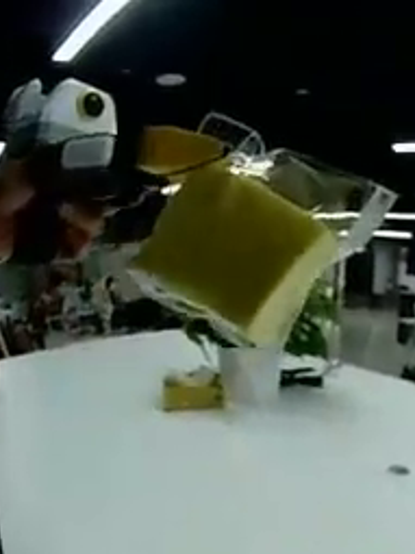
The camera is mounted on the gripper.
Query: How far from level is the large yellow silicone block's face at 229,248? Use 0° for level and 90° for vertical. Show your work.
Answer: Normal (right, down, forward): x=-0.40, y=-0.24, z=-0.88
Up: x=-0.01, y=-1.00, z=-0.02
Result: 75°
